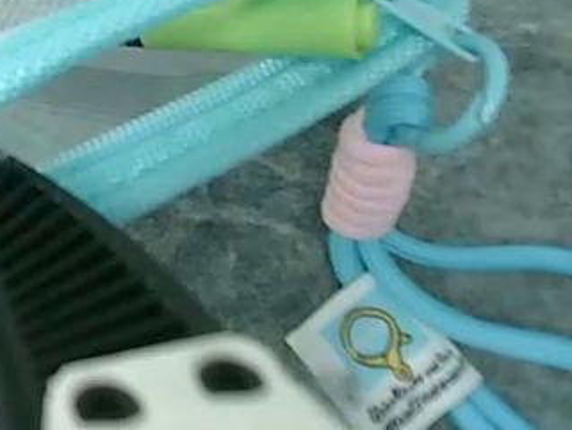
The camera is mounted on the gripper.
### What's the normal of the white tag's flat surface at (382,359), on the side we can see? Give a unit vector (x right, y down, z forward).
(0.11, -0.39, -0.91)

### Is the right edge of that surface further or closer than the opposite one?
Further.

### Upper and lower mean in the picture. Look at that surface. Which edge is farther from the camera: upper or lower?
Upper.

